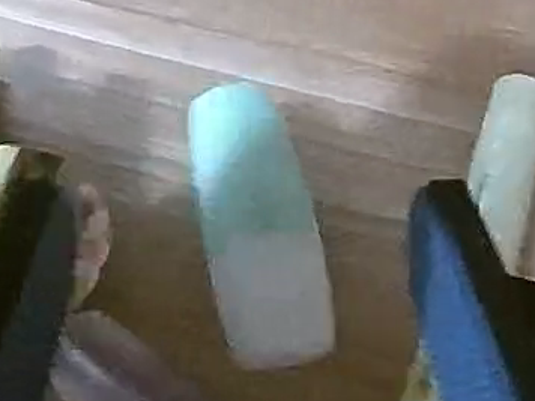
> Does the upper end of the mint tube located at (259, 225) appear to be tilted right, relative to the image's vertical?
no
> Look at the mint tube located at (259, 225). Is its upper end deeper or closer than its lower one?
deeper
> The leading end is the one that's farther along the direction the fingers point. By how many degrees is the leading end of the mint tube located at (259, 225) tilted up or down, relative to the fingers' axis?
27 degrees up
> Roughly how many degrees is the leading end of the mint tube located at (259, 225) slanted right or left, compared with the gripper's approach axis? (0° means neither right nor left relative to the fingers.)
12 degrees left
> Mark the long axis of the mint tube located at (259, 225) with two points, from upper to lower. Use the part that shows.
(225, 84) and (293, 366)
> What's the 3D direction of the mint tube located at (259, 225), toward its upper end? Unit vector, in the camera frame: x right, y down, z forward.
[-0.20, -0.81, 0.55]
